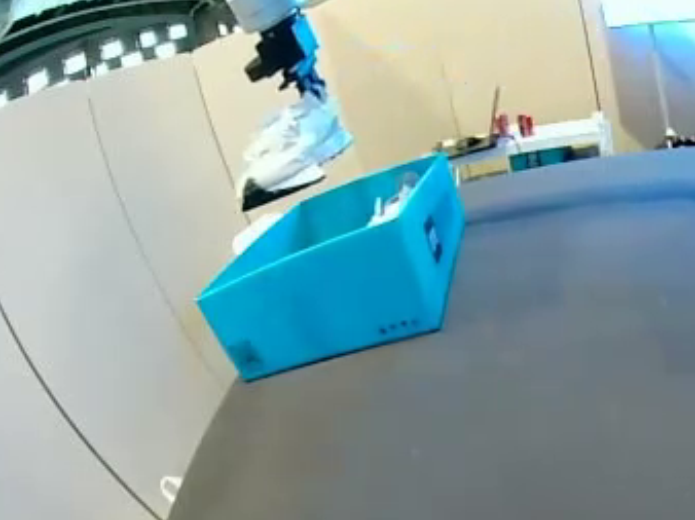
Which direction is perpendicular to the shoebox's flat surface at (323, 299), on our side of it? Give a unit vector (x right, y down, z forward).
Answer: x=-0.27, y=0.44, z=-0.86
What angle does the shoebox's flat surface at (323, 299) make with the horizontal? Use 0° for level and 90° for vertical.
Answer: 89°
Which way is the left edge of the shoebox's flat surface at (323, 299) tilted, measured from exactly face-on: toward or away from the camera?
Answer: away
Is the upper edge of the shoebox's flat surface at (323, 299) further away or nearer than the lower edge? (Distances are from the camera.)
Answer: nearer
